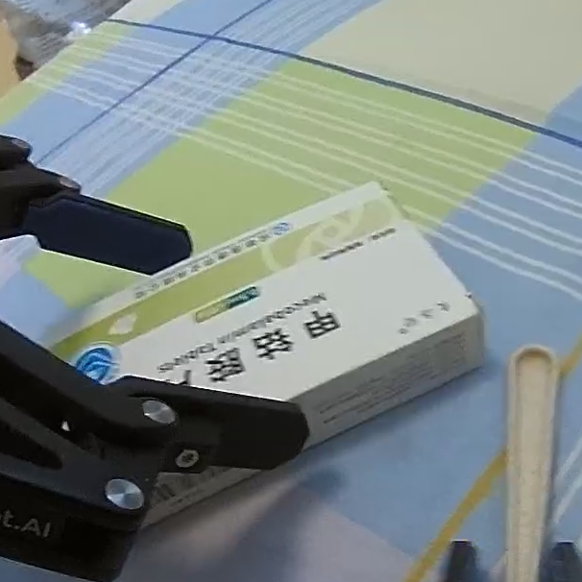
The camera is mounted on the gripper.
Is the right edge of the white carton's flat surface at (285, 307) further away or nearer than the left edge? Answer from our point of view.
Nearer

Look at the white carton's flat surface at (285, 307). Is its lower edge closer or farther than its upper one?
Closer

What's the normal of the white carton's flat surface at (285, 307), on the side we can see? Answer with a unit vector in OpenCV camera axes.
(-0.23, -0.69, -0.69)

